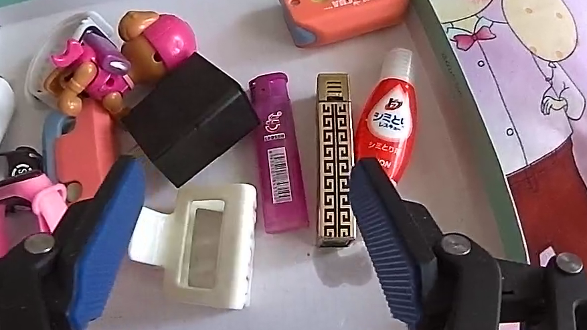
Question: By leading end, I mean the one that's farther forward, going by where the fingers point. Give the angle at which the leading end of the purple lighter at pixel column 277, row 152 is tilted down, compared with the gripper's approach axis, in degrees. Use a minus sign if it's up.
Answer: -40

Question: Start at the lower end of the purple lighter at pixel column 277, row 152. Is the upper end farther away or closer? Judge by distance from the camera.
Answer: Farther away.

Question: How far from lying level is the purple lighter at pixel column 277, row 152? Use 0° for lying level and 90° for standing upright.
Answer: 1 deg.

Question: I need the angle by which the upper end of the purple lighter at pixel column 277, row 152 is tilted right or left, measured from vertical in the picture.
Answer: 6 deg left.

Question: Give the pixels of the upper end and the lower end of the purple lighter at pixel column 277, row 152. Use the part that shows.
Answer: column 269, row 73 and column 285, row 232

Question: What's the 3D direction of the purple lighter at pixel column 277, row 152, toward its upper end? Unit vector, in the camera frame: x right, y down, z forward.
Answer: (-0.11, -0.94, 0.33)

